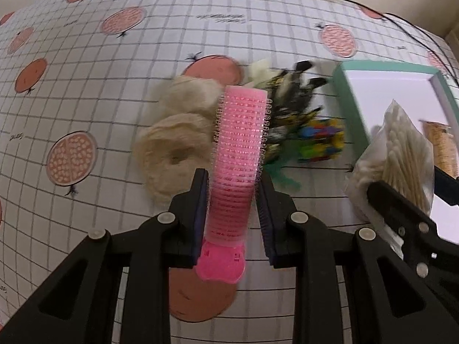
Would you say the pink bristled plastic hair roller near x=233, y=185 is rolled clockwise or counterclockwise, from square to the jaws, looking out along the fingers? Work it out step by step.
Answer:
Ends: upper x=248, y=87; lower x=215, y=282
Axis, lower to upper (right, down, forward): [0.15, -0.96, -0.23]
Fingers: [-0.01, -0.49, 0.87]
Result: clockwise
